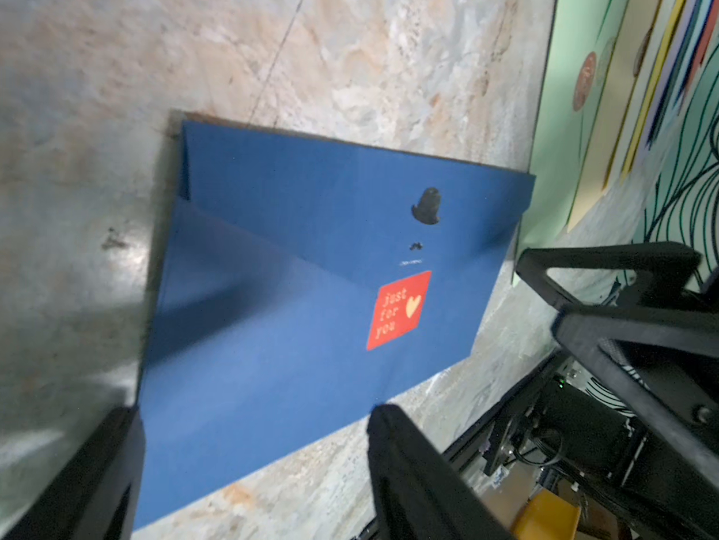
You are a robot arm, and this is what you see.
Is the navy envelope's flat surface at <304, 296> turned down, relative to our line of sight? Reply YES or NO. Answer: YES
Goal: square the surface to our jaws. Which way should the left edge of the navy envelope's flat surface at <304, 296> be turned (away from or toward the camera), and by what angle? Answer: turn it away from the camera by 35 deg
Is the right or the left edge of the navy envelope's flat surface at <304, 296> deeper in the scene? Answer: right
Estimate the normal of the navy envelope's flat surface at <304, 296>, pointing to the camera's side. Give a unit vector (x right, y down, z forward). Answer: (0.75, 0.42, -0.52)
